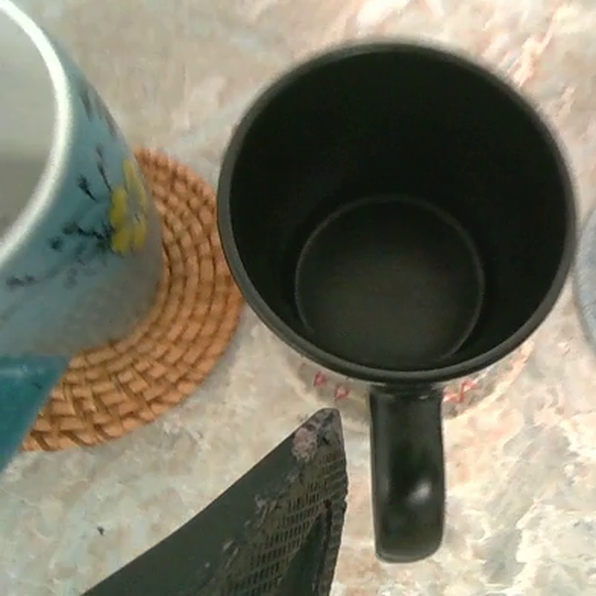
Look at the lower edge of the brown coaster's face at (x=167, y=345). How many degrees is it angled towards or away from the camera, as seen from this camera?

towards by 9°

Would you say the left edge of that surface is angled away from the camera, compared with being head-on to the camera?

yes

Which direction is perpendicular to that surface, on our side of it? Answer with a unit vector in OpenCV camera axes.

(-0.11, -0.22, -0.97)

